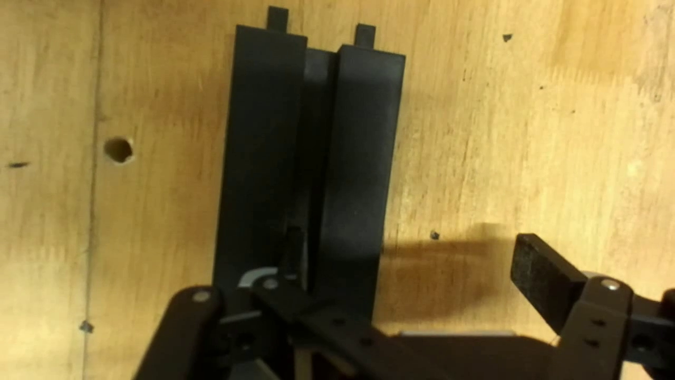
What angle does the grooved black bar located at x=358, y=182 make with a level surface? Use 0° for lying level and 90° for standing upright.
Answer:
1 deg
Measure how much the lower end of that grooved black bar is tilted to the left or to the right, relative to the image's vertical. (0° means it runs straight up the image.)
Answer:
Left by 8 deg
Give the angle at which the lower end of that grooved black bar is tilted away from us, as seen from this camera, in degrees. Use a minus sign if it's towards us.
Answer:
2
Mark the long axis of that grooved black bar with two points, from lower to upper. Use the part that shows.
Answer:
x=340, y=313 and x=376, y=48
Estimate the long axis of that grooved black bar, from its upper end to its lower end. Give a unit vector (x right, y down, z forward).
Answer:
x=-0.13, y=0.99, z=0.06
